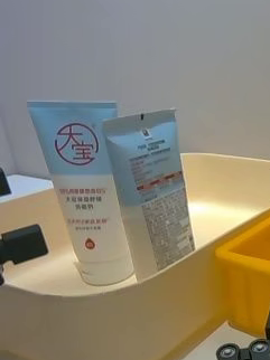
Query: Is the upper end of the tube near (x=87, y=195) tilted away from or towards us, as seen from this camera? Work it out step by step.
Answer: Ends: upper (x=65, y=100); lower (x=108, y=284)
Axis, lower to upper (right, down, forward): x=-0.16, y=-0.98, z=-0.12
Result: Towards.
